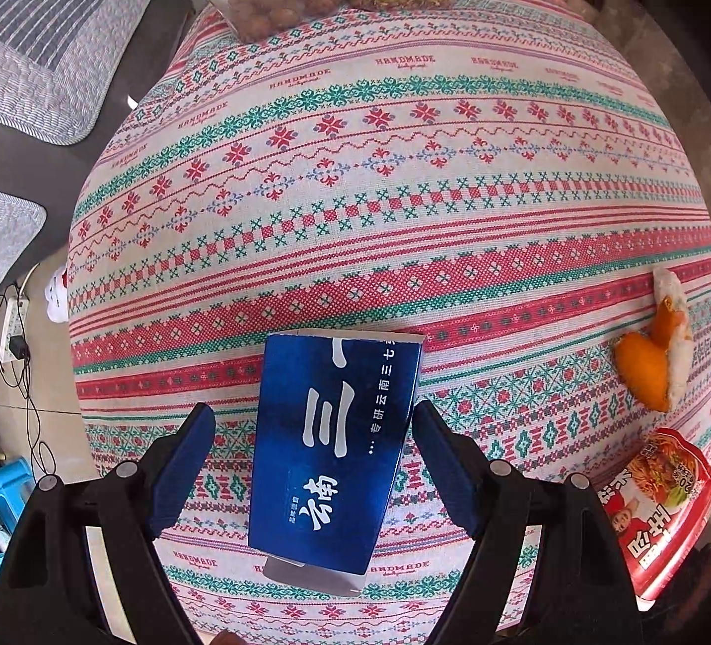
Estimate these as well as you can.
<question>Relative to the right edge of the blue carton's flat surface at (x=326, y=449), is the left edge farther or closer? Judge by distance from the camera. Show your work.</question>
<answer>Normal (right, down, forward): x=-0.14, y=-0.11, z=-0.99
Result: Farther.</answer>
